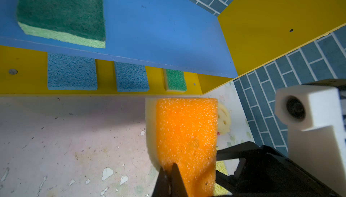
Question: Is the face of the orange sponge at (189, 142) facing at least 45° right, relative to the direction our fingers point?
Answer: No

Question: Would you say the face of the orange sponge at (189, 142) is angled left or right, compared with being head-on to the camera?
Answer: Right

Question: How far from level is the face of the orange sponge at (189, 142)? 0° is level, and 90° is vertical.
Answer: 24°

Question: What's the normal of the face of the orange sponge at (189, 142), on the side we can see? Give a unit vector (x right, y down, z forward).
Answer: x=0.38, y=0.01, z=-0.92

